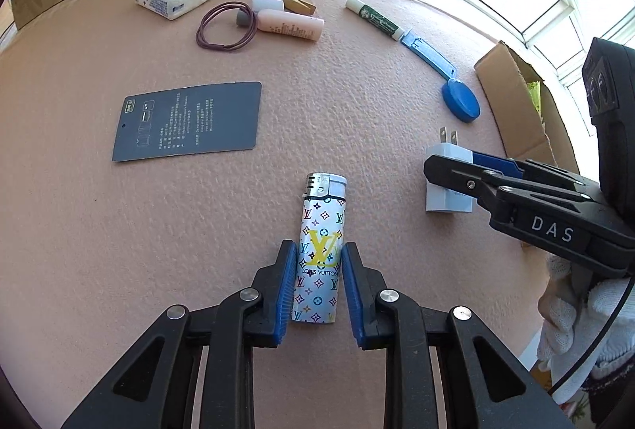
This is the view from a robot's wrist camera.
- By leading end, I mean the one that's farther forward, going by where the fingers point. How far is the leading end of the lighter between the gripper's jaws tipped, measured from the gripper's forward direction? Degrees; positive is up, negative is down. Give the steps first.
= Ends: upper column 328, row 173; lower column 312, row 323
Axis, lower to upper (right, down, forward): x=0.11, y=-0.97, z=0.20
Fingers: x=-0.01, y=-0.38, z=0.92
Result: 56
